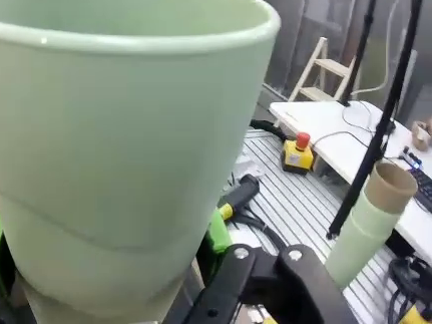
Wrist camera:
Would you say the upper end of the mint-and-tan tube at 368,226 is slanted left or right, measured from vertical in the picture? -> right
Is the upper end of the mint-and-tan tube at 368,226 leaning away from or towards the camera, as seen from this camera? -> towards
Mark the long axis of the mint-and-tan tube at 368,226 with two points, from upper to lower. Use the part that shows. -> 399,167 and 331,281
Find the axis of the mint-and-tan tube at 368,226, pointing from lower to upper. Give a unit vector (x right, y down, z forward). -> x=0.25, y=-0.83, z=-0.50
